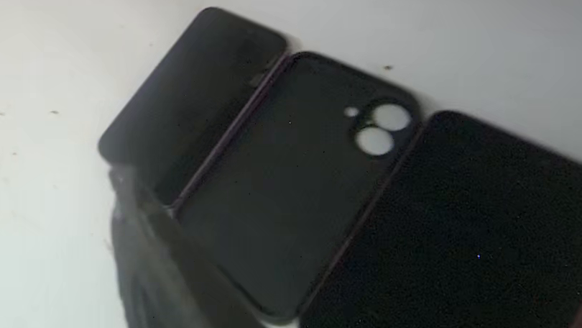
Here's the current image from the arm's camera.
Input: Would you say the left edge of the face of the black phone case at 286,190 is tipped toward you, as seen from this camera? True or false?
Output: false
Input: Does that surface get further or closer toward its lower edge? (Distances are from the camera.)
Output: closer
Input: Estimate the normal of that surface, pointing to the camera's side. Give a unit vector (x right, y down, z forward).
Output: [-0.12, -0.44, -0.89]
